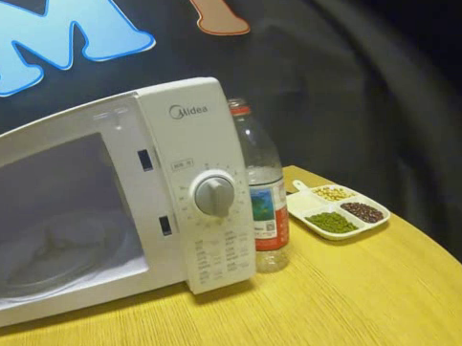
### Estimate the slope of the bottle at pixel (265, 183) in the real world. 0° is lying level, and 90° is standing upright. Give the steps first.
Ends: upper (240, 97); lower (275, 271)
Axis, lower to upper (right, down, forward): x=-0.17, y=-0.97, z=-0.14
Up: x=-0.15, y=-0.94, z=-0.31
Result: 80°.

